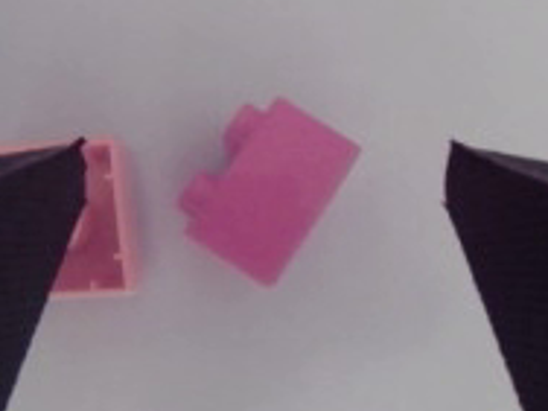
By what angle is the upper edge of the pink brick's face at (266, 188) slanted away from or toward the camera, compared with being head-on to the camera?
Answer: Away from the camera by 2 deg
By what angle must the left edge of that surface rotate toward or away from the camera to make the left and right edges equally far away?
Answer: Turn it away from the camera by 3 deg
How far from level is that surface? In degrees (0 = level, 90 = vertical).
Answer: 1 deg
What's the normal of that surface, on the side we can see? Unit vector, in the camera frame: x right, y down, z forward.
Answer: (0.06, -0.02, -1.00)
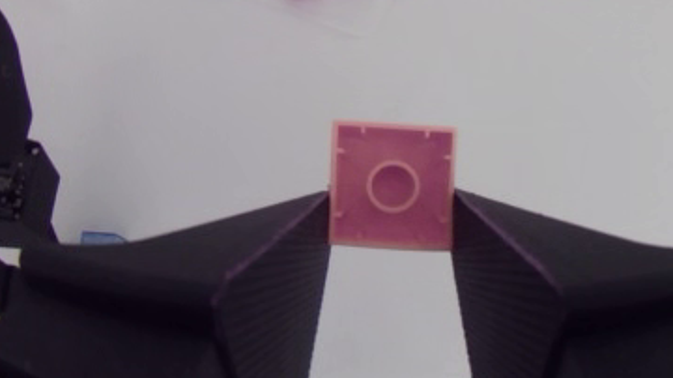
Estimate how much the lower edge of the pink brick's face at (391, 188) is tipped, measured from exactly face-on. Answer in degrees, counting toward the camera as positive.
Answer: -4
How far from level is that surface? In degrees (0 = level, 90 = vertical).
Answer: 26 deg
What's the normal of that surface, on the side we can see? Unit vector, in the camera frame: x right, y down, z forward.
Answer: (-0.17, 0.07, -0.98)
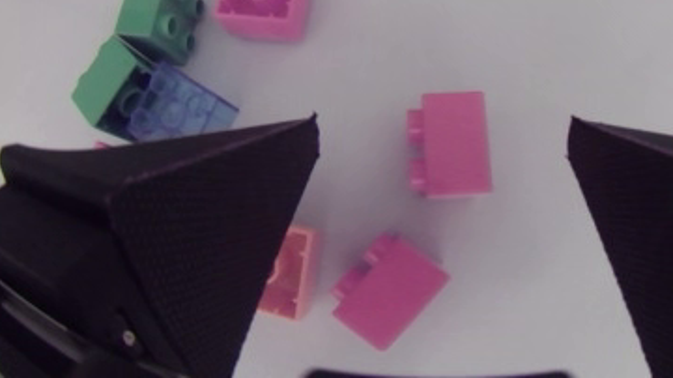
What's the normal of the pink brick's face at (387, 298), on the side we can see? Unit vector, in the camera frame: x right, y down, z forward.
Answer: (-0.17, -0.06, -0.98)
